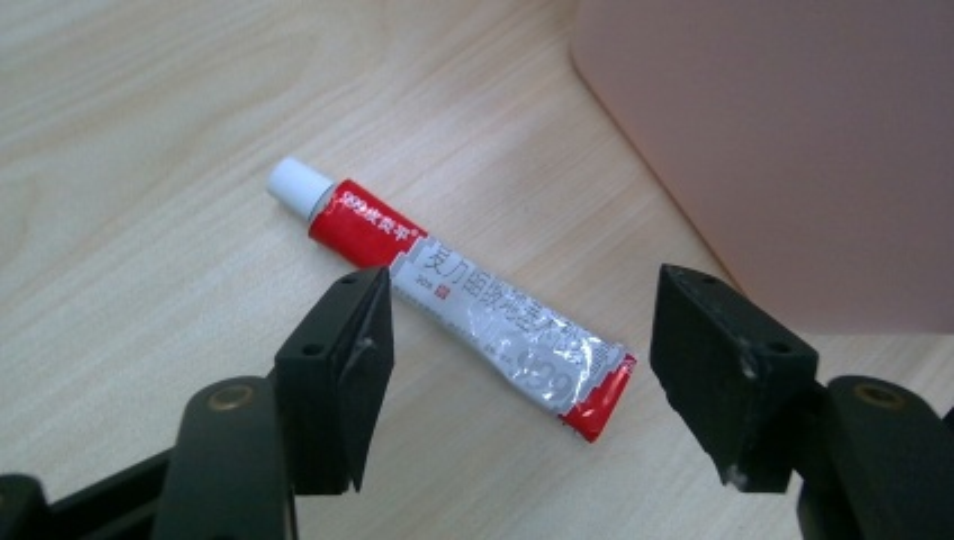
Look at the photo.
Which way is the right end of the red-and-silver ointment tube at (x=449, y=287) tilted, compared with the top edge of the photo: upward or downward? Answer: down
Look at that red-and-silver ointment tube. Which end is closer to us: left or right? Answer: left
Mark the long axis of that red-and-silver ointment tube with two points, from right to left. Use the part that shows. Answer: (x=618, y=404) and (x=277, y=166)
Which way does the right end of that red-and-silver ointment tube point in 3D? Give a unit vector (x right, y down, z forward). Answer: [0.80, 0.57, 0.15]
